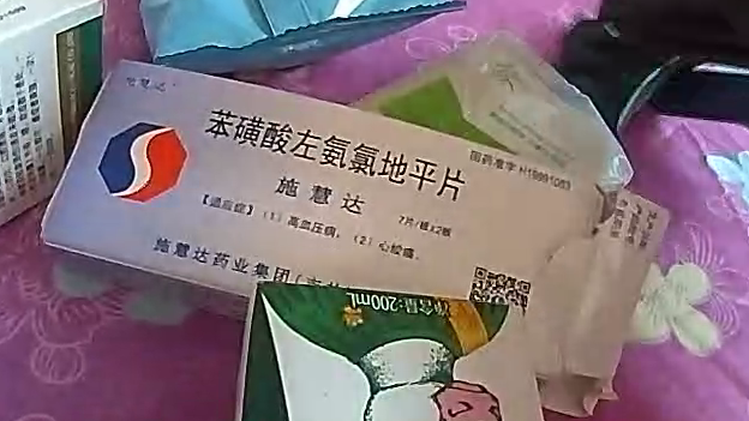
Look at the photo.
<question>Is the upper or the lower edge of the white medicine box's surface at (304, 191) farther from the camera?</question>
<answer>the upper edge</answer>
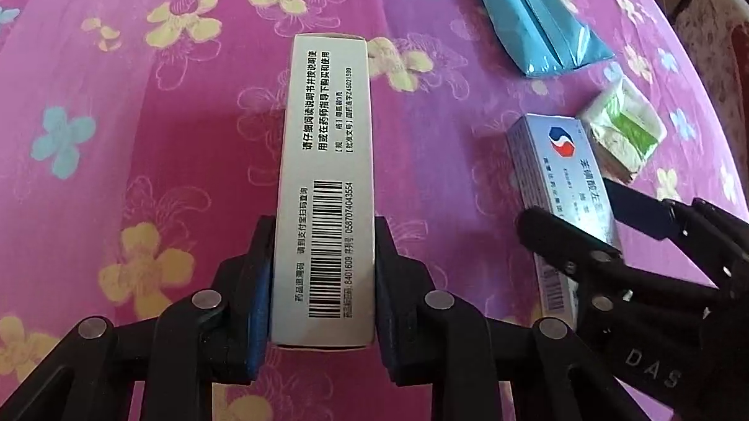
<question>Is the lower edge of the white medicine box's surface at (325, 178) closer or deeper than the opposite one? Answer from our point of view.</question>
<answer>closer</answer>
